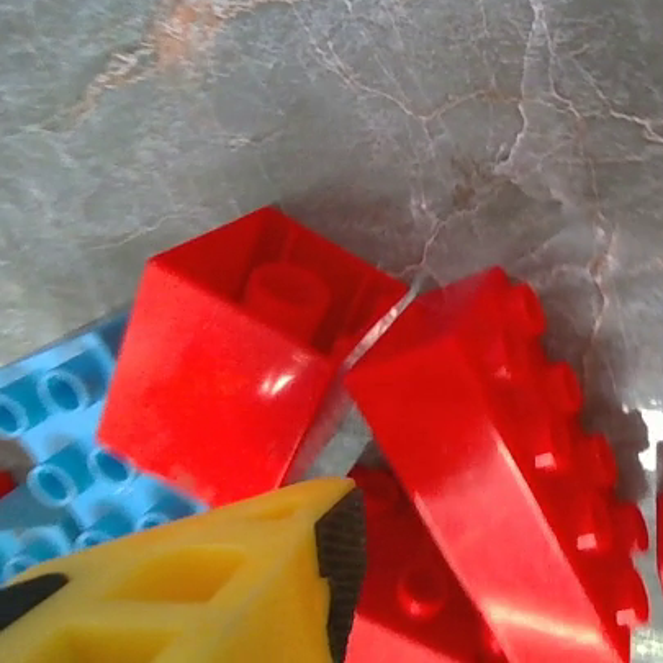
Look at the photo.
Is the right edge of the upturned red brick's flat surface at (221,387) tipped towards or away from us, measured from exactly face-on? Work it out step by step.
Normal (right, down, forward): (-0.41, 0.40, -0.82)
Result: towards
